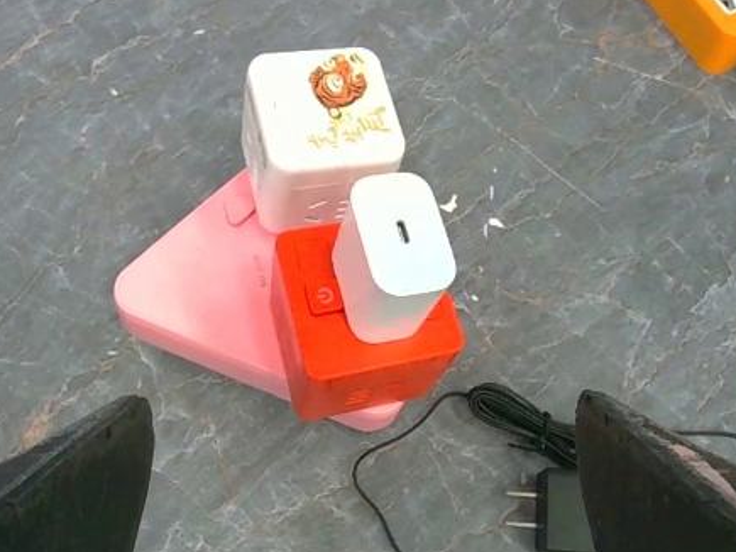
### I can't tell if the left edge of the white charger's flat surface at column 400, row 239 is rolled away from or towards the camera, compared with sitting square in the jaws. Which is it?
towards

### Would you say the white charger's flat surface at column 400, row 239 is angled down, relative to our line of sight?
no

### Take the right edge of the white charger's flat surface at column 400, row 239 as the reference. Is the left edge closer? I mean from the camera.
yes

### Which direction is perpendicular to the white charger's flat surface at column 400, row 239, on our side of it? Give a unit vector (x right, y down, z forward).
(0.17, -0.43, -0.89)

